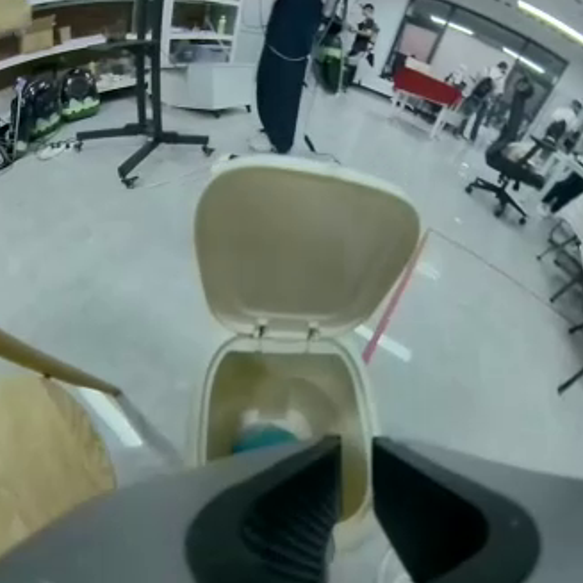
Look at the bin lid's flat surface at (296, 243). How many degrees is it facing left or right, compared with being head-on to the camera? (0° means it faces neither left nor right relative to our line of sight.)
left by 1 degree

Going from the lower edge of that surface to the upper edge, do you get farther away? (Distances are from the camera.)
no

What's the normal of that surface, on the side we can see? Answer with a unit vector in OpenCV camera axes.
(-0.01, 0.84, -0.54)

